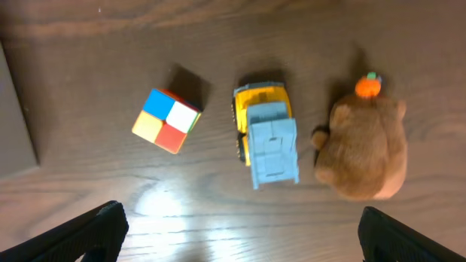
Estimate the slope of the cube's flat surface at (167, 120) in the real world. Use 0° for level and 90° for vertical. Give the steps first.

Normal (right, down, forward): [0.03, 0.13, -0.99]
Up: [0.02, 0.14, -0.99]
Result: 1 deg

